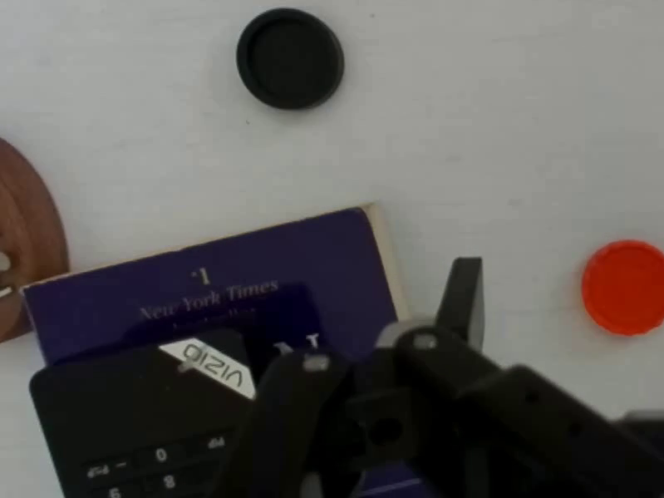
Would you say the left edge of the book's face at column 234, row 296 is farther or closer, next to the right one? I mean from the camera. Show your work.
Normal (right, down, forward): [-0.31, 0.17, -0.94]
Result: Farther.
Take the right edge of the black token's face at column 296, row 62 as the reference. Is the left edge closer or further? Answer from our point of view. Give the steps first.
Normal (right, down, forward): [-0.27, 0.16, -0.95]
Result: Further.
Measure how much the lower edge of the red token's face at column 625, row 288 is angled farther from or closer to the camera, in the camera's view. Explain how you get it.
Normal (right, down, forward): [-0.33, 0.12, -0.94]
Result: 11 deg farther from the camera.
